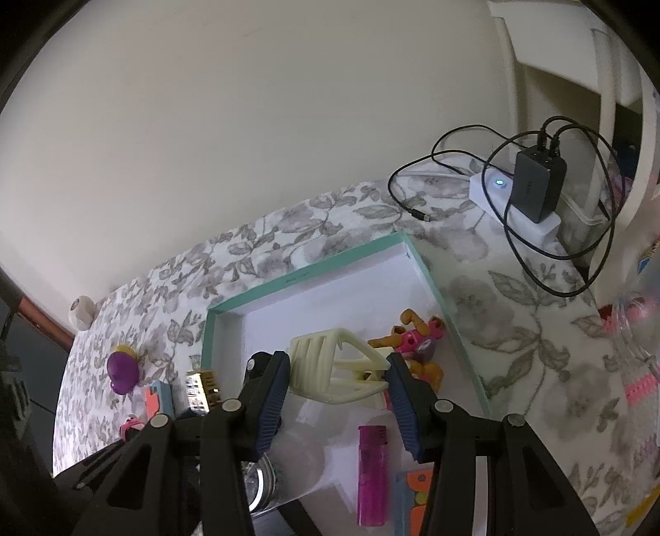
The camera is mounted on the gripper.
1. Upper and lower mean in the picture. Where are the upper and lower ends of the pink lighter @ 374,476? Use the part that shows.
373,425 and 373,526
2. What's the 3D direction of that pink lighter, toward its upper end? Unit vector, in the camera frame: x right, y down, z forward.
(0.03, -0.77, 0.64)
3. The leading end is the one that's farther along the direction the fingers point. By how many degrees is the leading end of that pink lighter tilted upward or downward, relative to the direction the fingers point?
upward by 40 deg
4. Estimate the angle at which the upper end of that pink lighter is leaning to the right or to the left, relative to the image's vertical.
0 deg
